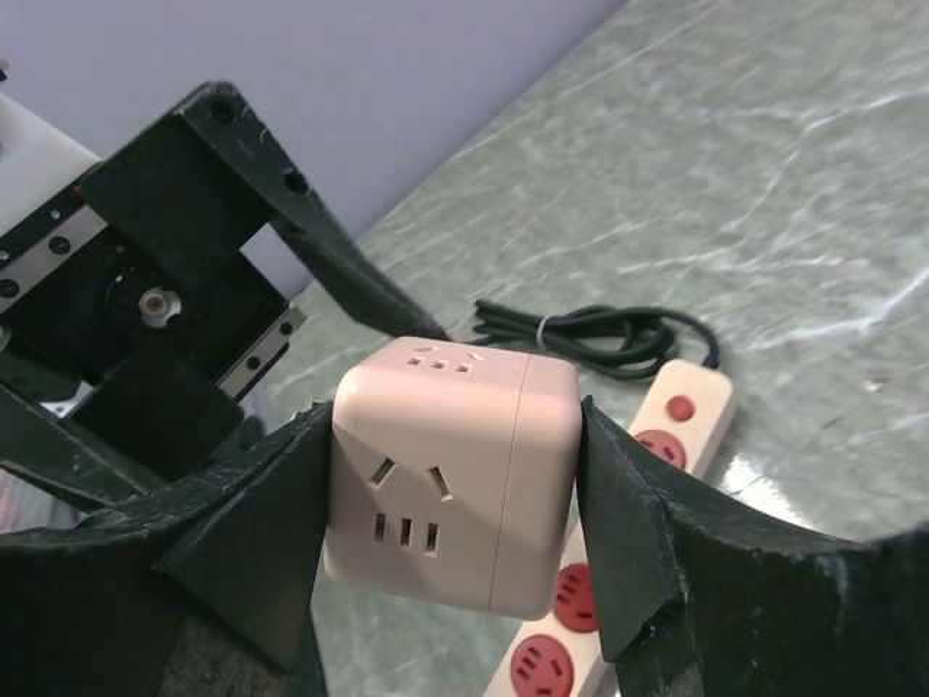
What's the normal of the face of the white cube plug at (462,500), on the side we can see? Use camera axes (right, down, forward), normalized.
x=-0.16, y=0.20, z=-0.97

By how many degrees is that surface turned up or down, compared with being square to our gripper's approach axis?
39° up

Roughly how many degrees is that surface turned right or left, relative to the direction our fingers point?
10° left

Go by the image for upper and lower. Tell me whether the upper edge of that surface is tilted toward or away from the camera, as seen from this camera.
Toward

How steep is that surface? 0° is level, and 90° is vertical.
49°

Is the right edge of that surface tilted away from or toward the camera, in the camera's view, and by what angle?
10° toward

